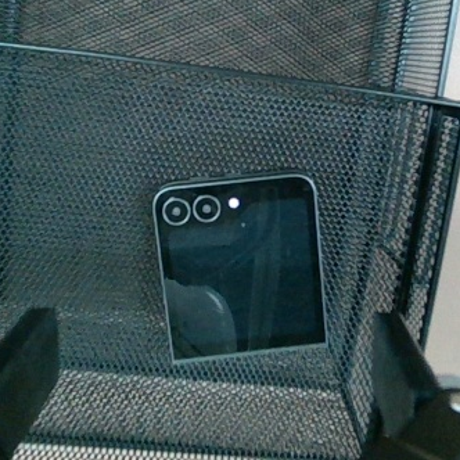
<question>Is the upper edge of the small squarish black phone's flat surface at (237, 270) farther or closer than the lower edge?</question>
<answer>Closer.</answer>
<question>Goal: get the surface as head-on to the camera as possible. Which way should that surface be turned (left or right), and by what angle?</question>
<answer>Turn it 1° left.</answer>
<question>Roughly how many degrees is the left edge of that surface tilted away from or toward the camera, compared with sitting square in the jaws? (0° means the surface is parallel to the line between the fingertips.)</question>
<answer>2° toward the camera.</answer>
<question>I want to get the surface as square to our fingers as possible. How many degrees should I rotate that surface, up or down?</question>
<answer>Turn it 1° up.</answer>
